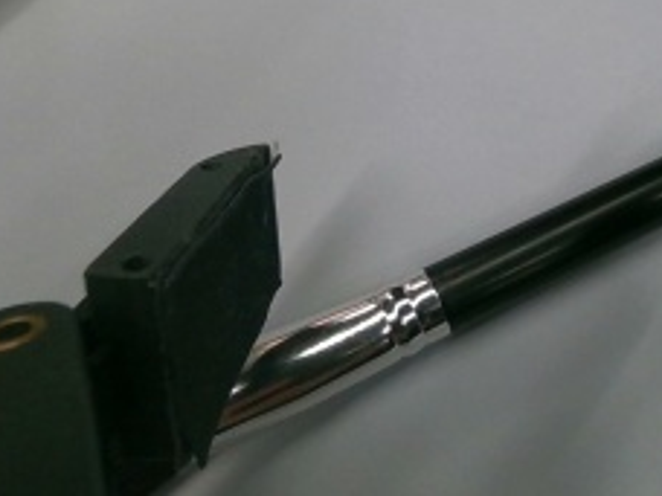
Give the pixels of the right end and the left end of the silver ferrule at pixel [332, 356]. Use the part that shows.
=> [439, 299] and [214, 418]
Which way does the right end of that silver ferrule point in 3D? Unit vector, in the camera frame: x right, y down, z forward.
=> x=0.90, y=-0.44, z=-0.04
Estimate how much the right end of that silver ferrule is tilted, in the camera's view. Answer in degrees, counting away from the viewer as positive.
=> -6
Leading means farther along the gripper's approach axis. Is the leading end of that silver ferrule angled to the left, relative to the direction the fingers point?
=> no
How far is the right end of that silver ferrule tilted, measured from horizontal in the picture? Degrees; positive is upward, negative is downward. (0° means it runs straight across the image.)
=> 28
